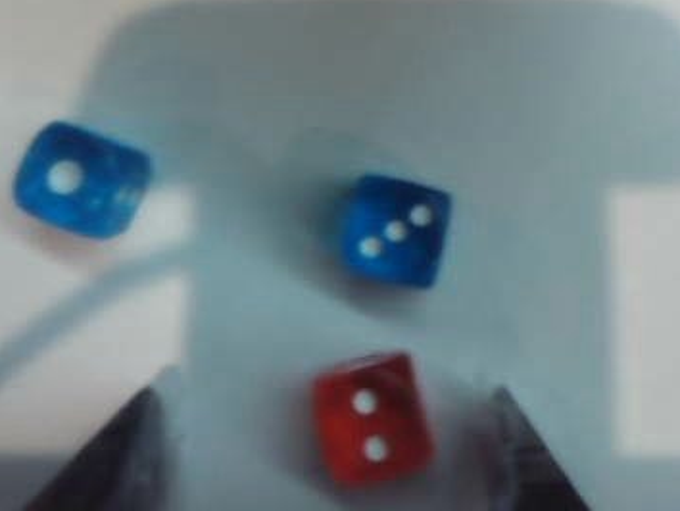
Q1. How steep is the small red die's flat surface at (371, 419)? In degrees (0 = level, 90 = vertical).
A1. 2°.

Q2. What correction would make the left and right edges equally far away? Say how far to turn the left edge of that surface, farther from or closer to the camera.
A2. Turn it closer to the camera by 5°.

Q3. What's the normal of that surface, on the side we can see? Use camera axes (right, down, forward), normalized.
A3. [-0.12, 0.01, -0.99]

